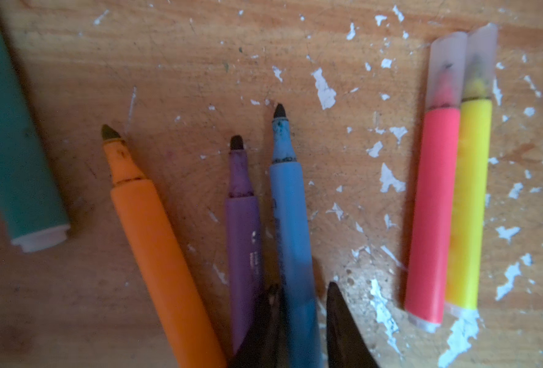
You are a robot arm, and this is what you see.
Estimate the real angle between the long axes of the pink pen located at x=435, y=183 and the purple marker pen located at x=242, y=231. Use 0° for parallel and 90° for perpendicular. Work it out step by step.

Ends: upper x=449, y=33; lower x=421, y=329
Axis, lower to upper (right, down, forward): [0.14, -0.99, 0.01]
Other ends: upper x=239, y=135; lower x=246, y=349
Other axis, lower to upper: [-0.05, -0.99, 0.10]
Result: 13 deg

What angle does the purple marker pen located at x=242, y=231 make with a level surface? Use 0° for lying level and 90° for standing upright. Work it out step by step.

Ends: upper x=239, y=135; lower x=246, y=349
Axis, lower to upper (right, down, forward): [-0.05, -0.99, 0.10]
Up: [-0.03, -0.01, -1.00]
Result: 5 deg

